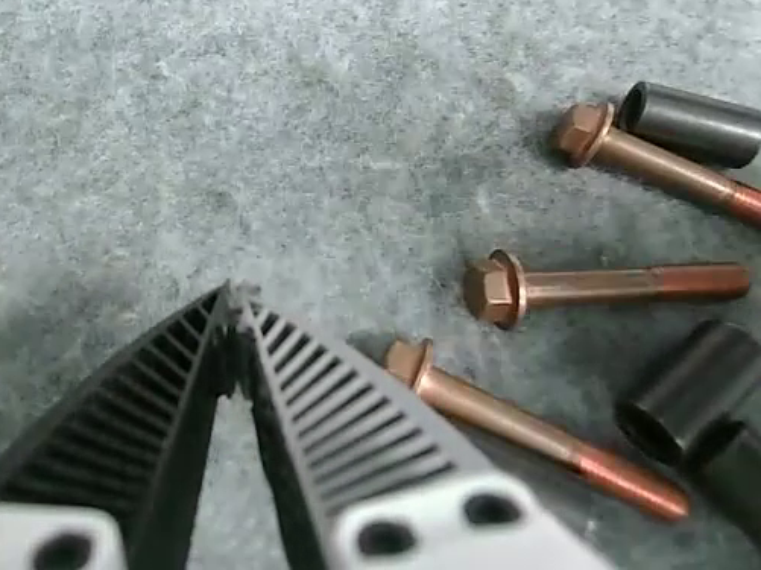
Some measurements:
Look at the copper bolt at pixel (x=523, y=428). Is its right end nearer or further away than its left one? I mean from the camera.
further away

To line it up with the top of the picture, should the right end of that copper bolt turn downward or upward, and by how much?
turn it up by 27 degrees

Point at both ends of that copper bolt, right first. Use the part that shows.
(x=688, y=512) and (x=384, y=357)

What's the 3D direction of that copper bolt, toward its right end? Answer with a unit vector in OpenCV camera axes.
(0.89, 0.44, 0.12)

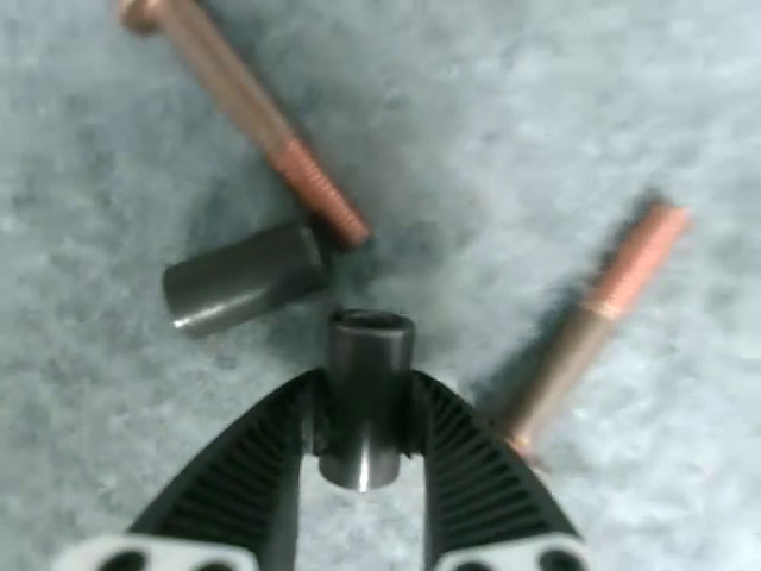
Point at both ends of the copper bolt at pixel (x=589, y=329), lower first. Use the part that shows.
(x=509, y=444) and (x=676, y=205)

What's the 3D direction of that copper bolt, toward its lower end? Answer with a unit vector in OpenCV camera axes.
(-0.54, 0.83, 0.11)

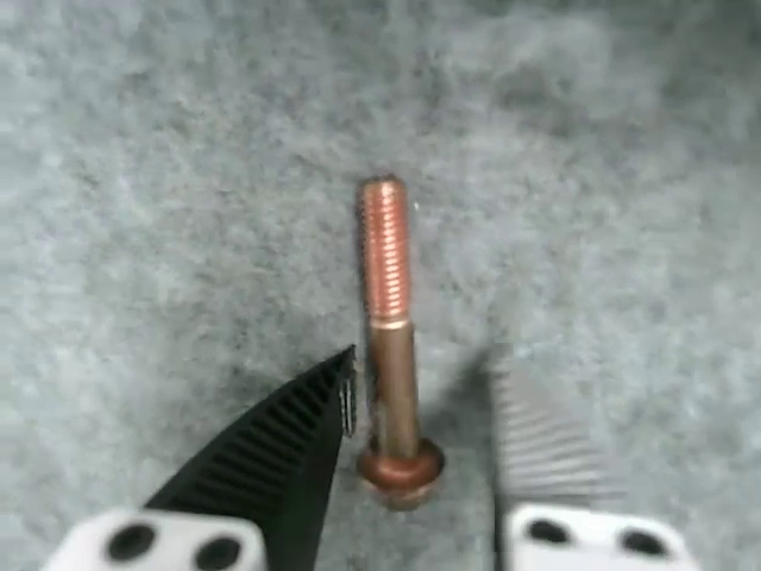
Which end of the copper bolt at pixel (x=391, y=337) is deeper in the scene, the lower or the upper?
lower

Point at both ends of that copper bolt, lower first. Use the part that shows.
(x=402, y=508) and (x=381, y=178)

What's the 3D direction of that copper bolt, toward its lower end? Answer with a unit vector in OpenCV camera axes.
(0.06, 0.94, 0.34)

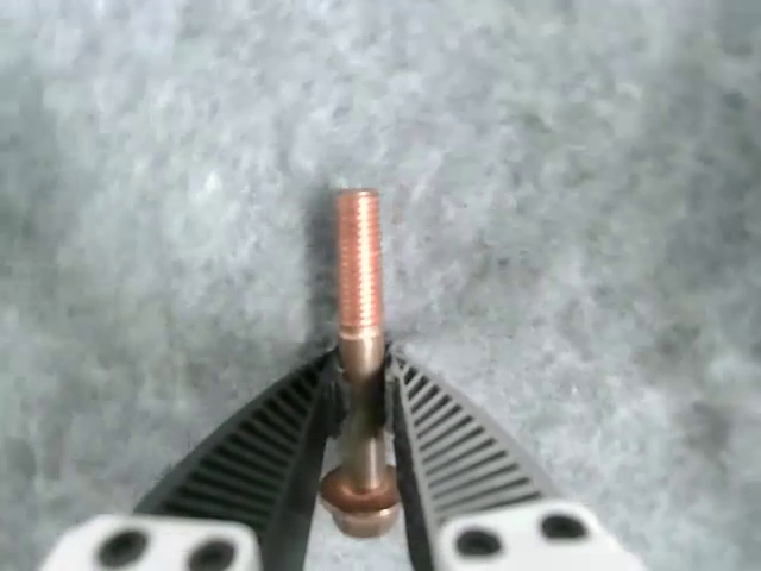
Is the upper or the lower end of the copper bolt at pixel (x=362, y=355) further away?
lower

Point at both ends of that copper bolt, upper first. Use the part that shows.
(x=360, y=189) and (x=364, y=536)

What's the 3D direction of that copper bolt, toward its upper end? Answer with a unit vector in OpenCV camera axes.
(0.00, -0.98, -0.21)

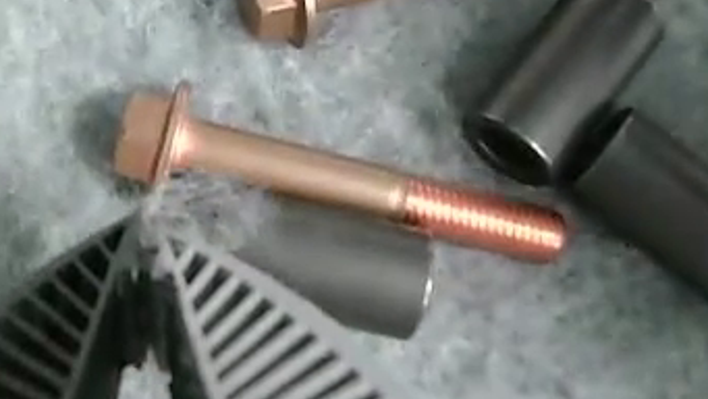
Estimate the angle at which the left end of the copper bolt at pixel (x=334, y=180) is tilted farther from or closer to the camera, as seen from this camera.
closer by 12 degrees

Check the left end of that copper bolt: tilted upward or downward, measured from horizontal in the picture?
up

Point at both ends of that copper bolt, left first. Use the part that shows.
(x=121, y=123) and (x=564, y=242)

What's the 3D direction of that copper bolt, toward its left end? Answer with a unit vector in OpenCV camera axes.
(-0.94, -0.25, -0.23)

